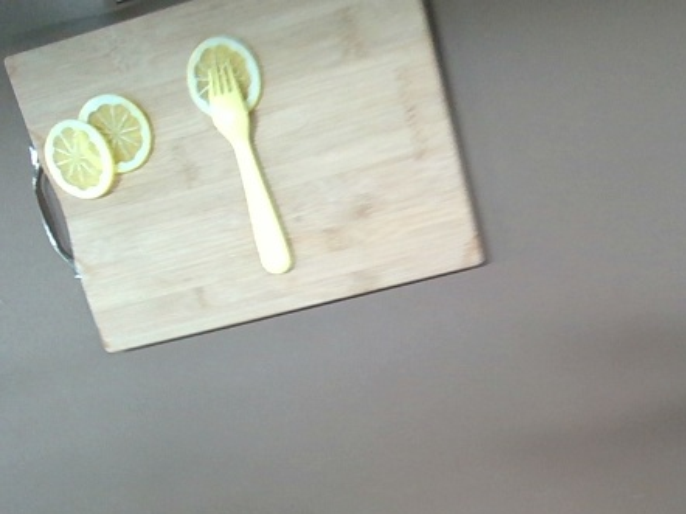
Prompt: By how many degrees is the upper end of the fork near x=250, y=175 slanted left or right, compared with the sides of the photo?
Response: left by 17°

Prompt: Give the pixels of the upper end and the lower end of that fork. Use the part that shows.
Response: x=217, y=65 and x=280, y=273

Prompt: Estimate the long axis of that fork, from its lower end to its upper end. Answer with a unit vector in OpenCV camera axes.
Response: (-0.26, -0.96, 0.06)

